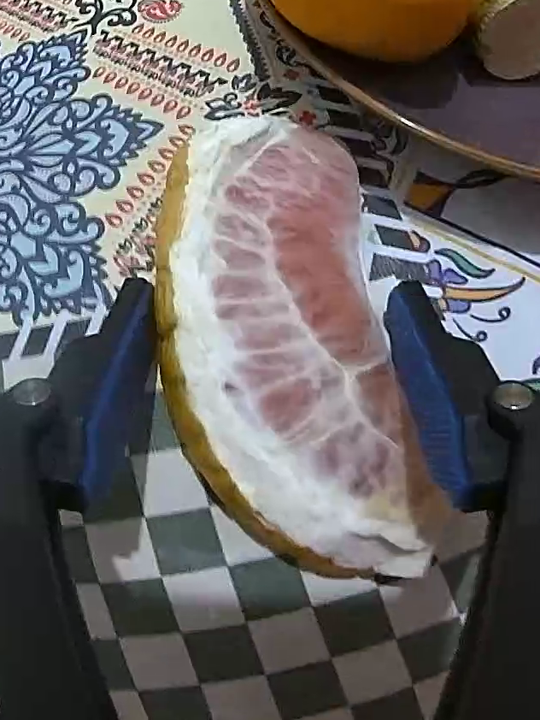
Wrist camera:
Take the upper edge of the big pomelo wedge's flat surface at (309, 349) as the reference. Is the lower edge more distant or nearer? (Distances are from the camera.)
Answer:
nearer
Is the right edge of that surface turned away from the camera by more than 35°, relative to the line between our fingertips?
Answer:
no
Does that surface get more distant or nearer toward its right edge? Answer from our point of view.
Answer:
more distant
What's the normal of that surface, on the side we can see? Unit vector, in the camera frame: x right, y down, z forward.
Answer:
[0.35, -0.29, -0.89]
